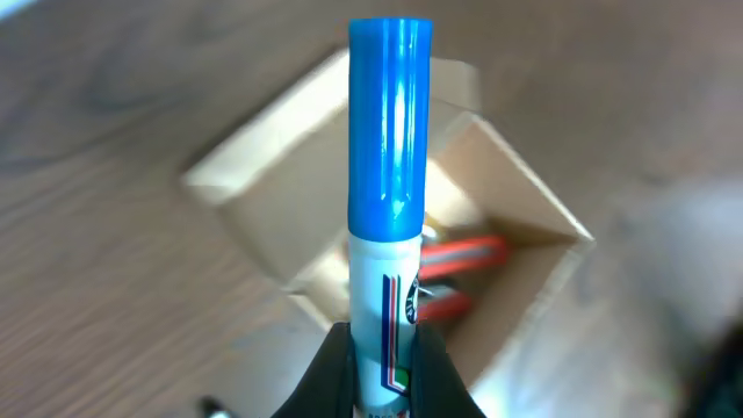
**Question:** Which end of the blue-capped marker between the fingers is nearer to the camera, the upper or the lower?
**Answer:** Upper

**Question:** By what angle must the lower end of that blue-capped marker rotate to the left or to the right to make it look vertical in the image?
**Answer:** Turn it 2° right

